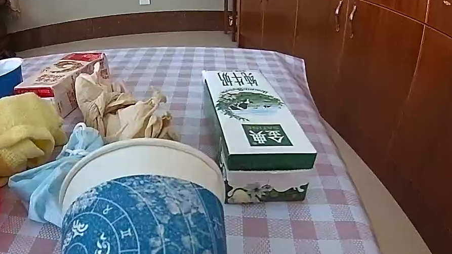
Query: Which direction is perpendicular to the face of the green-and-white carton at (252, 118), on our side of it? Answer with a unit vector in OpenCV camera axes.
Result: (0.05, -0.85, -0.52)
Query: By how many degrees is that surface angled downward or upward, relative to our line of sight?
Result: 61° up
